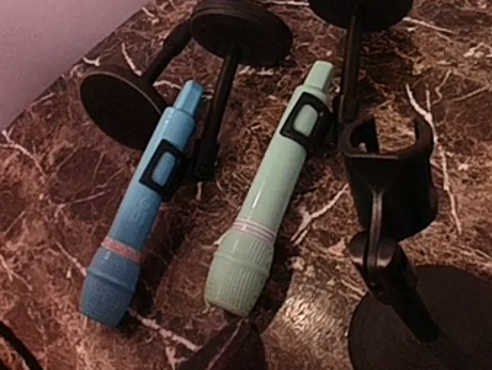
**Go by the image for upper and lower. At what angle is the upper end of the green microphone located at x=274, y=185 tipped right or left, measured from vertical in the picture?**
23 degrees right.

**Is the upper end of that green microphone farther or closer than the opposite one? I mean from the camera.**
Farther.

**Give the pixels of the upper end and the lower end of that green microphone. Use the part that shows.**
x=330, y=63 and x=223, y=309

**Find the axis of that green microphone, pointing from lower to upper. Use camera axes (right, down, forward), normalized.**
[0.41, -0.86, 0.30]

